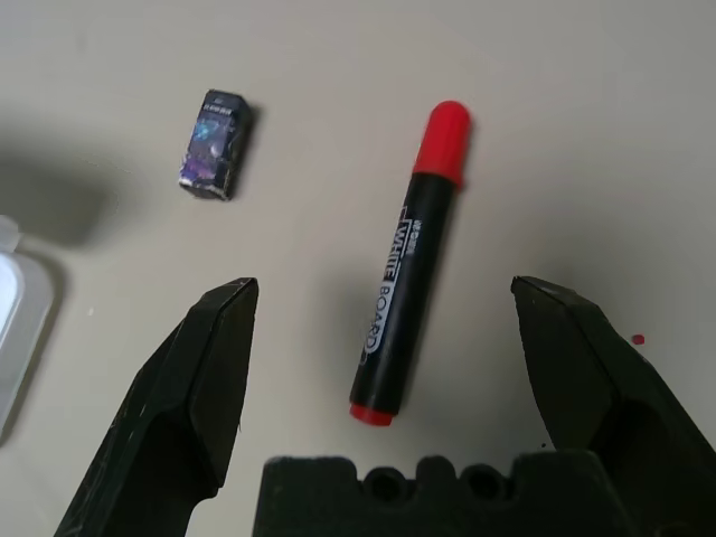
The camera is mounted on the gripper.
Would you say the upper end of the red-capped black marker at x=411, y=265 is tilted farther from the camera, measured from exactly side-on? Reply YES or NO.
YES
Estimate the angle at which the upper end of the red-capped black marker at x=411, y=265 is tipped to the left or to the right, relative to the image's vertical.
right by 15 degrees
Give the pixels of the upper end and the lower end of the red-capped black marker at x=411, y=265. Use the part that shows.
x=453, y=101 and x=369, y=424
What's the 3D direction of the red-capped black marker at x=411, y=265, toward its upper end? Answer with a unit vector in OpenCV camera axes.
x=0.26, y=-0.96, z=0.11
